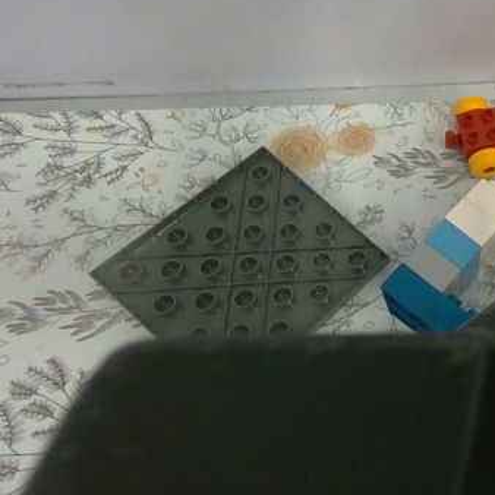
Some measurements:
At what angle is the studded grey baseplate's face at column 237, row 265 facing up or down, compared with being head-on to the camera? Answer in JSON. {"direction": "up", "degrees": 18}
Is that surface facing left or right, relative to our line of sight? Left.
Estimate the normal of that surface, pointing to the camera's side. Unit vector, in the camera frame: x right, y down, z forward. x=-0.25, y=-0.32, z=-0.91
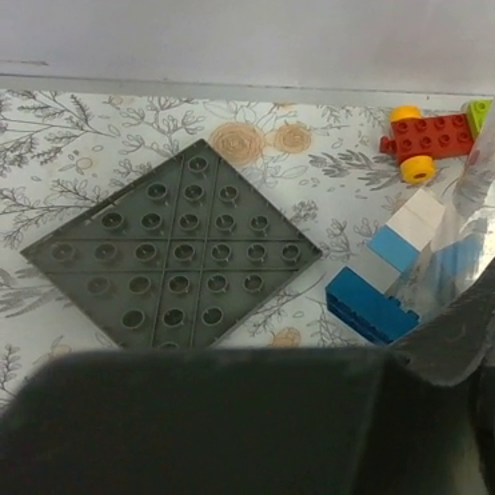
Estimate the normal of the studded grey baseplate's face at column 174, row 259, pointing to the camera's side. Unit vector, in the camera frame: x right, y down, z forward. x=-0.13, y=-0.29, z=-0.95
